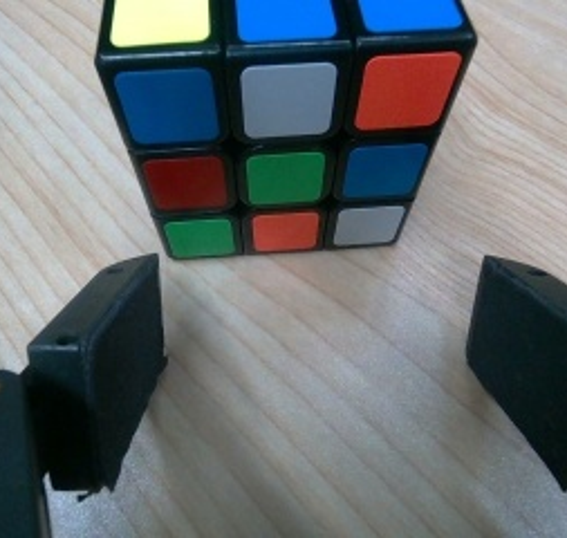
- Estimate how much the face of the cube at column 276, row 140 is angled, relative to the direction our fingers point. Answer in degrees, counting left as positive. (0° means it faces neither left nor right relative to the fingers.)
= -6
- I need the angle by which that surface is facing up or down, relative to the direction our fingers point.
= Down by 42°
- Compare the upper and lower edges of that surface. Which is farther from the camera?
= Lower
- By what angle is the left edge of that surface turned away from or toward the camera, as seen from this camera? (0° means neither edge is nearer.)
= Toward by 7°
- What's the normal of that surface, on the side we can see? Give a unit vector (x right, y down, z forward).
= x=0.09, y=0.87, z=-0.49
